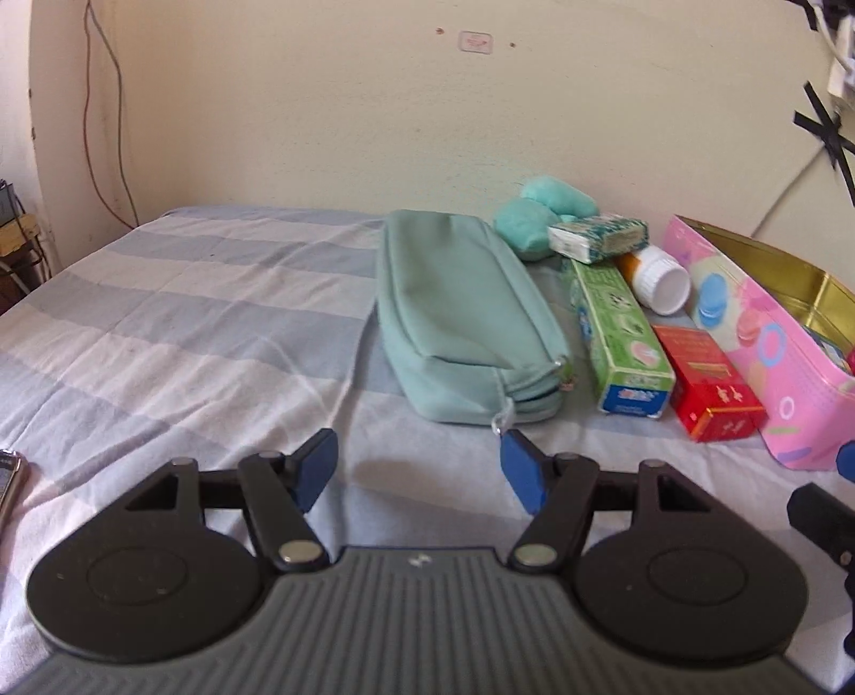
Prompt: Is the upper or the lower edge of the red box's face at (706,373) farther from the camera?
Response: upper

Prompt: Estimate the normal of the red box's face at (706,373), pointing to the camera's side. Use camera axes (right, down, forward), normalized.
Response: (0.05, -0.80, -0.60)

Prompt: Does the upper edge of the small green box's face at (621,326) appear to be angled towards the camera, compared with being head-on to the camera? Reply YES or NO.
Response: NO

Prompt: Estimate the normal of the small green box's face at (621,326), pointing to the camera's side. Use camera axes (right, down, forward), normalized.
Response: (0.04, -0.82, -0.57)

